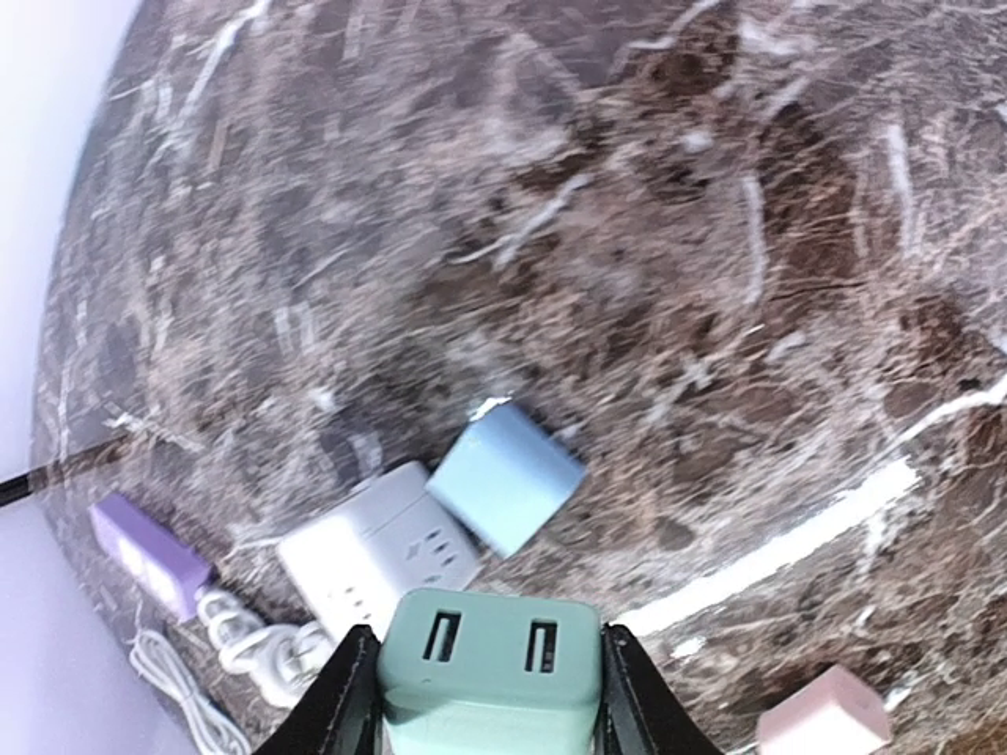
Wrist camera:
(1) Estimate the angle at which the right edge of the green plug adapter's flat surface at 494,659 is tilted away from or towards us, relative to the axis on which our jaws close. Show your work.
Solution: Normal (right, down, forward): x=0.04, y=-0.78, z=-0.62
Line between the fingertips: x=1.00, y=-0.01, z=0.02
Result: 2° away.
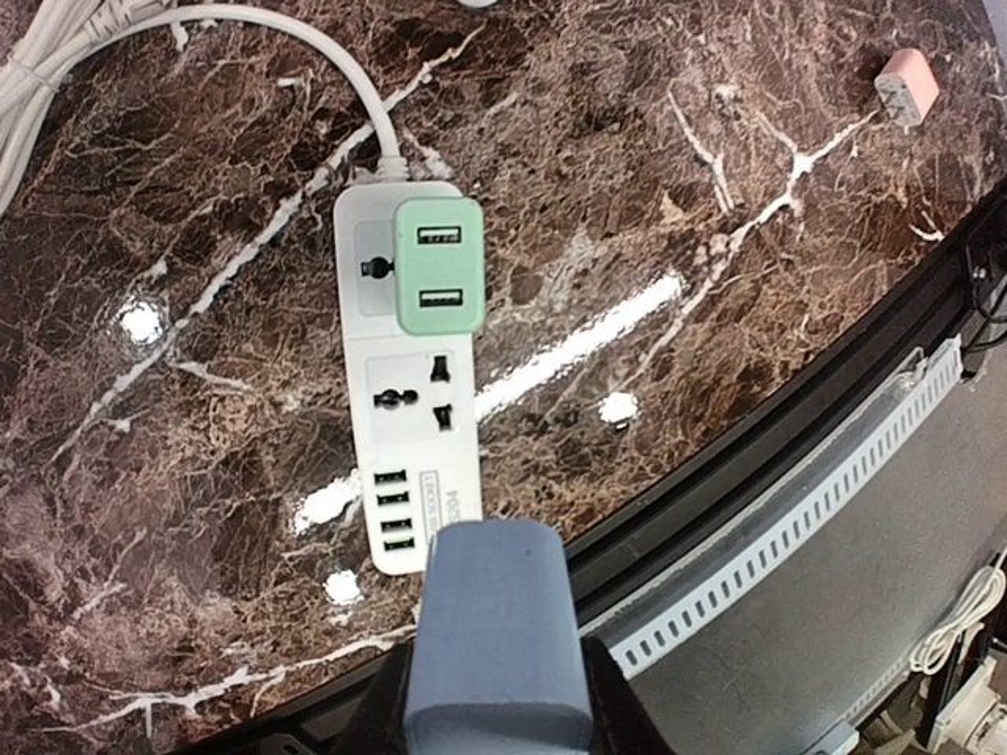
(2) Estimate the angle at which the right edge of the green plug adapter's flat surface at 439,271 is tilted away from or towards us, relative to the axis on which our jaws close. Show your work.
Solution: Normal (right, down, forward): x=0.20, y=0.22, z=-0.95
Line between the fingertips: x=1.00, y=-0.02, z=0.01
Result: 11° away.
